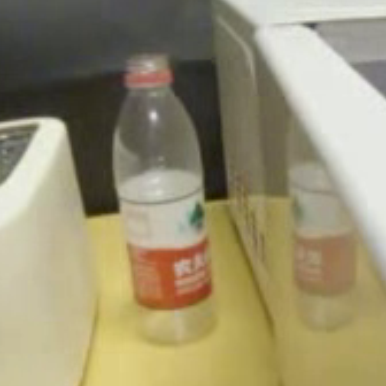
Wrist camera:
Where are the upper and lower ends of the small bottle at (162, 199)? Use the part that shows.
(148, 54) and (180, 343)
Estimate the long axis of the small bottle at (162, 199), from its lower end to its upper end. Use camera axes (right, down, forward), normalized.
(-0.09, -0.98, -0.17)
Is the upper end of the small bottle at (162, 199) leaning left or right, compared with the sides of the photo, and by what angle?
6° left
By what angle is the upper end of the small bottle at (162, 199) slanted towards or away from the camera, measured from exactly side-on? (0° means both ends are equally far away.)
11° towards
